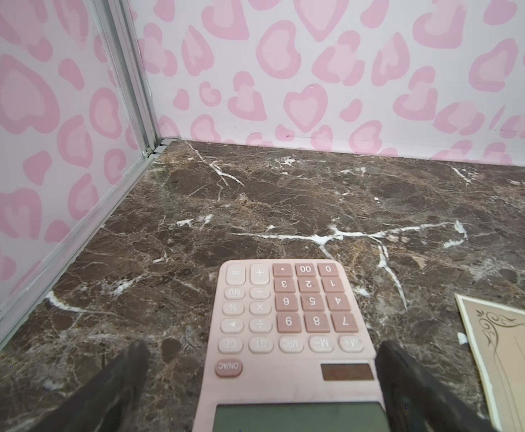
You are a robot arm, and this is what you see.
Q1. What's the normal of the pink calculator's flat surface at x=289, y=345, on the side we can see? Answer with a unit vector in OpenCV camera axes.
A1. [0.03, -0.83, -0.56]

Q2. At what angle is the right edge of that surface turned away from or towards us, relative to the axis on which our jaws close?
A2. 1 deg away from us

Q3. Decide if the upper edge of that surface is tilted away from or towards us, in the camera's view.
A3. away from us

